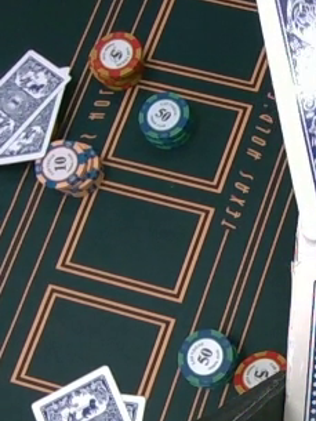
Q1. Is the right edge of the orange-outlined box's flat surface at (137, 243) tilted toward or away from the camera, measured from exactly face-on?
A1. Toward

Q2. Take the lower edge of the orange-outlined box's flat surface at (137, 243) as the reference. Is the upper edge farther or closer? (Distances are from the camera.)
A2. Farther

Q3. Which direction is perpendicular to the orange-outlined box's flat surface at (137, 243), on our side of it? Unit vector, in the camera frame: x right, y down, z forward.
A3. [-0.47, -0.35, -0.81]

